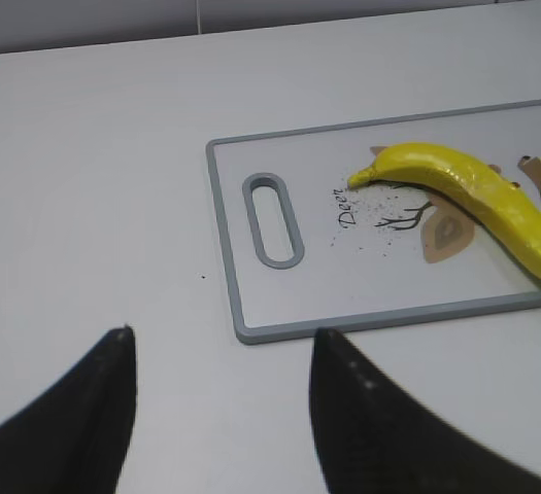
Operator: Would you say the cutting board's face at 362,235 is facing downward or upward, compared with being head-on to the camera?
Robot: Up.
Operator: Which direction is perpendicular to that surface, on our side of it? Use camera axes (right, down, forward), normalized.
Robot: x=0.01, y=-0.62, z=-0.78
